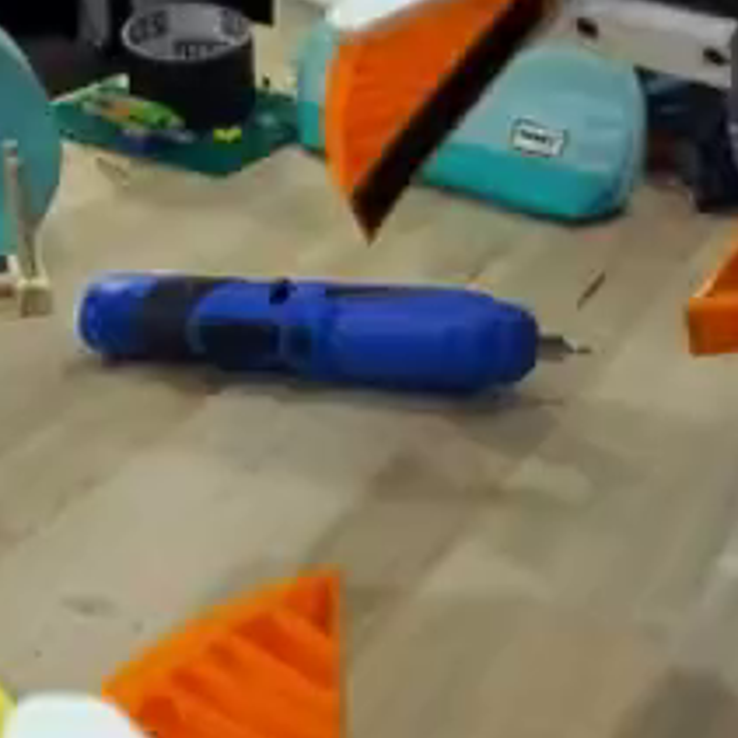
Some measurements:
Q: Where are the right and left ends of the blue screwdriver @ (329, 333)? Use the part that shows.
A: (575, 353) and (81, 313)
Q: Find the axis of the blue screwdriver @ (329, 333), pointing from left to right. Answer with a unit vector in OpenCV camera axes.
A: [0.99, 0.08, -0.07]
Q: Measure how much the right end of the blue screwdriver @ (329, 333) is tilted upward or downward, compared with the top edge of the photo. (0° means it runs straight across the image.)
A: 5° downward
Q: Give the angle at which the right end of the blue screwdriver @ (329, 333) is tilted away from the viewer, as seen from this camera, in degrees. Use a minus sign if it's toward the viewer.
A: -6
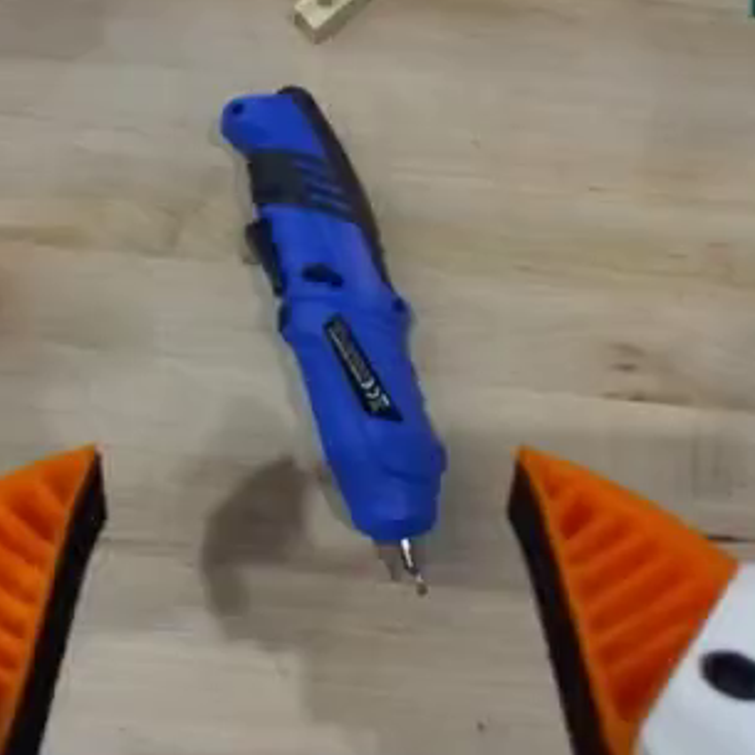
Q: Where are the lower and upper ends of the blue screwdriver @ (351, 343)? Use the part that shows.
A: (422, 593) and (278, 85)
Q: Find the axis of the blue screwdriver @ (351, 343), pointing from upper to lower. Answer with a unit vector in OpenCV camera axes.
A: [0.27, 0.95, -0.16]
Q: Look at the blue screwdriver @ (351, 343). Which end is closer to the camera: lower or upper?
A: the lower end
